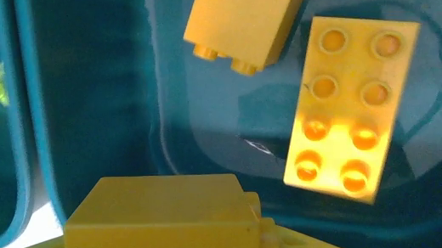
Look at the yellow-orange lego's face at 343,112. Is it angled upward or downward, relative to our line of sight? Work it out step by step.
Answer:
Normal (right, down, forward): (-0.30, 0.22, -0.93)
Result: Down.
